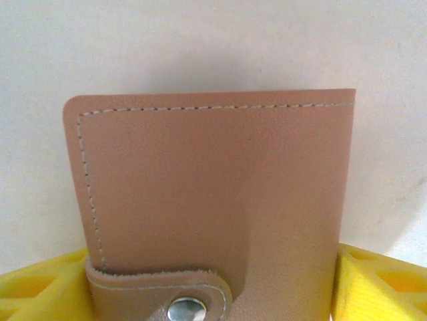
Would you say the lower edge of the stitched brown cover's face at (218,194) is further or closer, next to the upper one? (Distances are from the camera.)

further

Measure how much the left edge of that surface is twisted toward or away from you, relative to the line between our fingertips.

toward me by 5°

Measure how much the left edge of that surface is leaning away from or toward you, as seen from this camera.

toward me by 6°

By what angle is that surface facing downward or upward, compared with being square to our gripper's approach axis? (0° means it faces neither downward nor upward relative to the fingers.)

upward by 13°

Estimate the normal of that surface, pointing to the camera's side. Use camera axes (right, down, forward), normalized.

[0.07, 0.22, -0.97]

